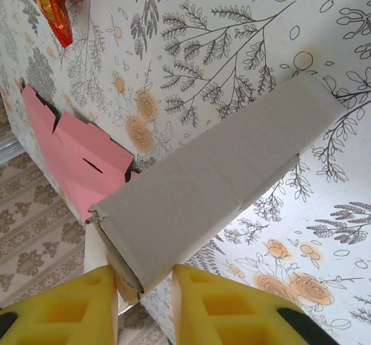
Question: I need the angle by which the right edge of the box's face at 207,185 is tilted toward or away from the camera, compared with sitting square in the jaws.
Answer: 13 degrees away.

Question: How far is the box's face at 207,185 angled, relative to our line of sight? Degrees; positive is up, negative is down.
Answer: 25

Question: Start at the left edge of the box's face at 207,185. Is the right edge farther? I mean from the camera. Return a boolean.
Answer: True

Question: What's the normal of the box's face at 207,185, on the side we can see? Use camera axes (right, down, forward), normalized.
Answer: (0.34, -0.43, -0.84)

